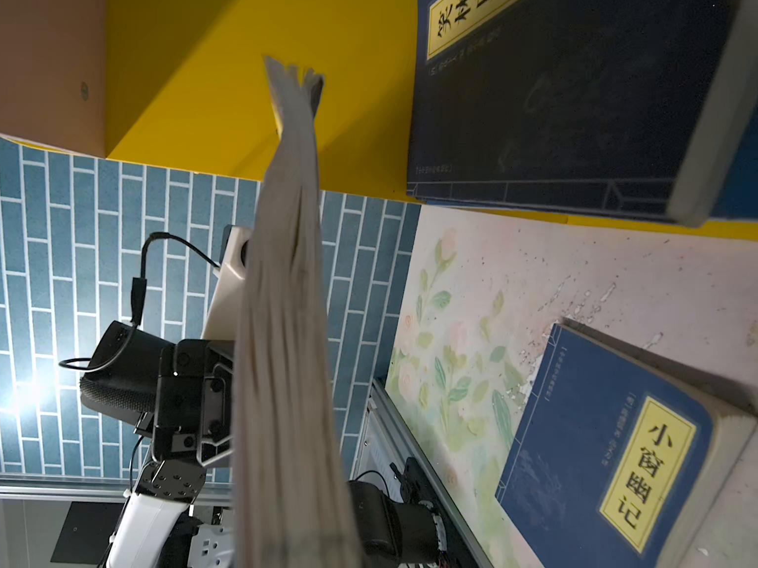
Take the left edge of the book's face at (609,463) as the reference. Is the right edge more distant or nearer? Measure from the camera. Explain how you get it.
Normal (right, down, forward): x=-0.95, y=-0.12, z=-0.27
Result: nearer

